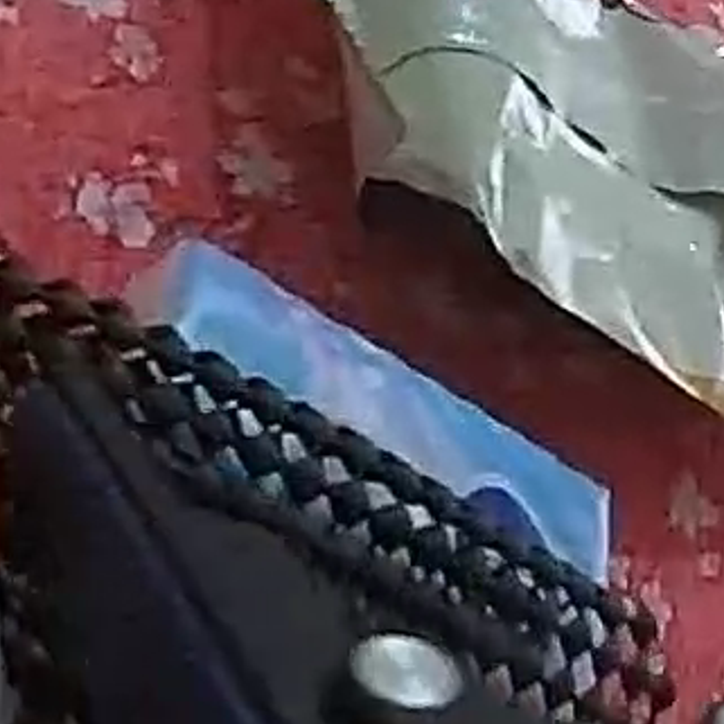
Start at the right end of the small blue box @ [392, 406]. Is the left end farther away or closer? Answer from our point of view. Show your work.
Ends: left [153, 263]; right [624, 551]
Axis, right to left (right, down, forward): (-0.81, -0.48, -0.33)
Result: closer

